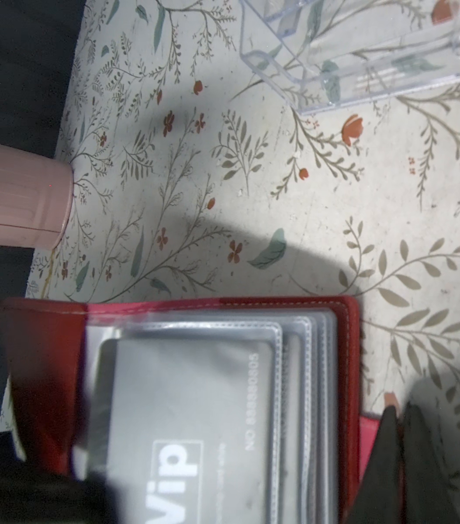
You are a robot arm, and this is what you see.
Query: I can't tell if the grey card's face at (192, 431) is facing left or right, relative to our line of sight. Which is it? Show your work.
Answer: Normal (right, down, forward): [-0.64, -0.08, -0.76]
Result: Left
